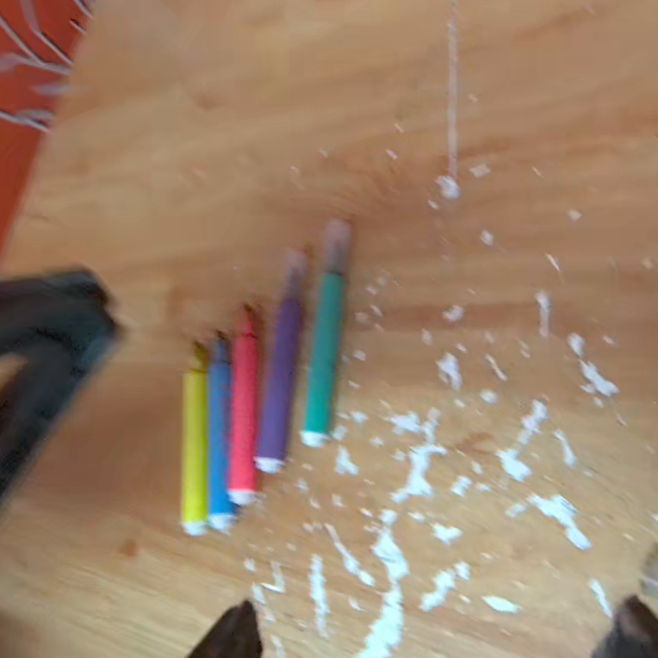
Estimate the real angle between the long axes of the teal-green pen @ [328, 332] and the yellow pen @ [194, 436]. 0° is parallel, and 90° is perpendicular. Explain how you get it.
Ends: upper [339, 219]; lower [316, 446]
Axis, lower to upper (right, down, forward): (0.10, -0.94, 0.32)
Other ends: upper [195, 343]; lower [193, 535]
Other axis, lower to upper: (-0.10, -0.88, 0.46)
Result: 15 deg
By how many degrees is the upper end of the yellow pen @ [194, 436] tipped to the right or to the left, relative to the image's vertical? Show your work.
Ends: upper [195, 343]; lower [193, 535]
Result: 1 deg right
